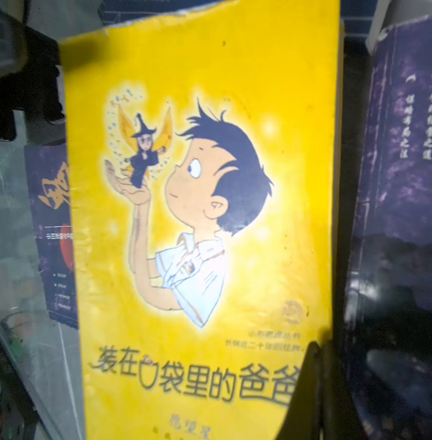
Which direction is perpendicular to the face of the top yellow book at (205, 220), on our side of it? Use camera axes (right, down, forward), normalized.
(-0.63, 0.07, -0.77)

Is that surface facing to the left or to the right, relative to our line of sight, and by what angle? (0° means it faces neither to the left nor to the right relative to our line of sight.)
to the left by 41°

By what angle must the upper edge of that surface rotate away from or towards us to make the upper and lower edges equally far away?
turn it away from us by 6°

